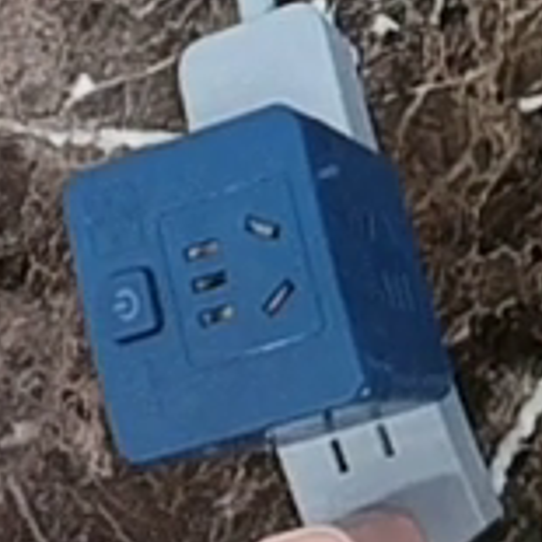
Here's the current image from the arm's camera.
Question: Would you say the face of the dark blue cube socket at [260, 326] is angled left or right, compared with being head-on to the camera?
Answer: Left.

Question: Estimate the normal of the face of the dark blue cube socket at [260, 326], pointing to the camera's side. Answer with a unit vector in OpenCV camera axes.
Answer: x=-0.43, y=-0.09, z=-0.90

